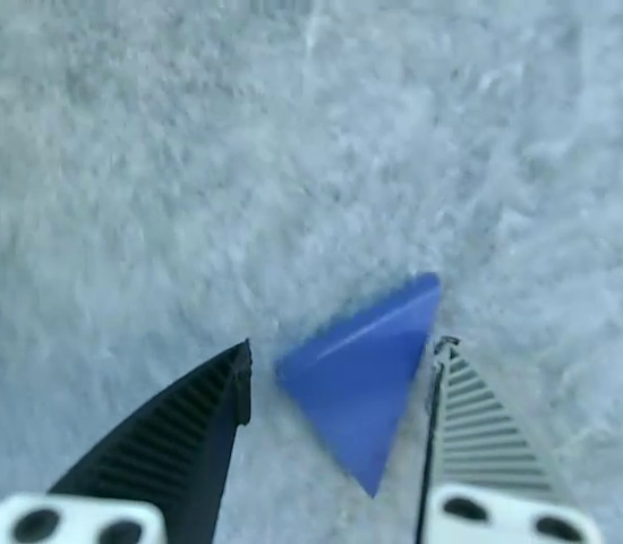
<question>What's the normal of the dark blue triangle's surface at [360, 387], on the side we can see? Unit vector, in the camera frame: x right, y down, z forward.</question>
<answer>[0.06, 0.38, -0.92]</answer>
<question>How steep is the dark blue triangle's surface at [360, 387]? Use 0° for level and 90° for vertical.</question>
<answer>2 degrees.</answer>
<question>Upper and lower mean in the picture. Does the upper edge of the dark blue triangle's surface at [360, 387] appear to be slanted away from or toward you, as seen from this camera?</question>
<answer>Toward.</answer>
